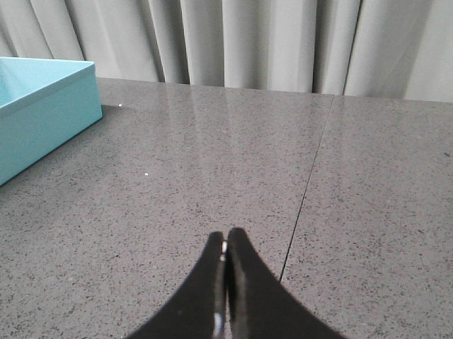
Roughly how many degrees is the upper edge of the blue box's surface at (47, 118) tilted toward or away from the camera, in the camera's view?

toward by 13 degrees

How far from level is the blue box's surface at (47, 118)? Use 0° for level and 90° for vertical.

85 degrees

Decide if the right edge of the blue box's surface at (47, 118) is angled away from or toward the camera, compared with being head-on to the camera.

away

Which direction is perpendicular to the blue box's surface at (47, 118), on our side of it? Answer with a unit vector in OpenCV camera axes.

[0.94, 0.21, -0.26]

